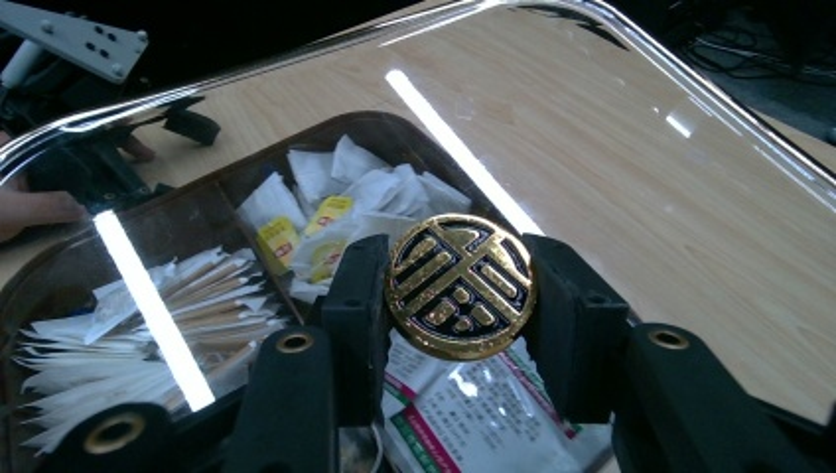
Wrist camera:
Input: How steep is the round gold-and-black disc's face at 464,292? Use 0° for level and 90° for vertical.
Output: 11°
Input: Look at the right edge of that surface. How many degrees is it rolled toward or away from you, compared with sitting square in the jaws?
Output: 6° toward
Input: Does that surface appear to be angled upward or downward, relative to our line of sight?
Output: Up
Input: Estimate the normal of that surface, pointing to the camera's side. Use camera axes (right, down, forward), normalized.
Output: (-0.09, -0.44, -0.89)
